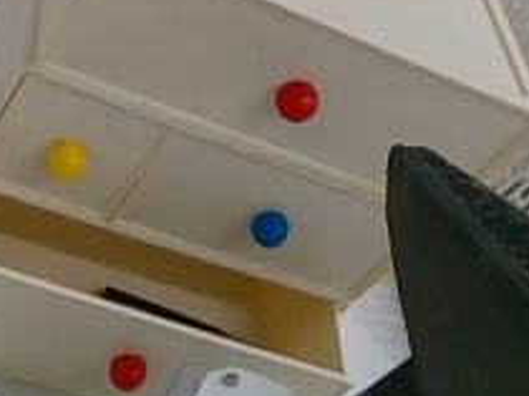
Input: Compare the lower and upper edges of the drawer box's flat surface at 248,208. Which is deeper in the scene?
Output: The lower edge
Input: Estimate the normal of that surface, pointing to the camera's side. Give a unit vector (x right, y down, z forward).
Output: [0.09, 0.75, -0.65]
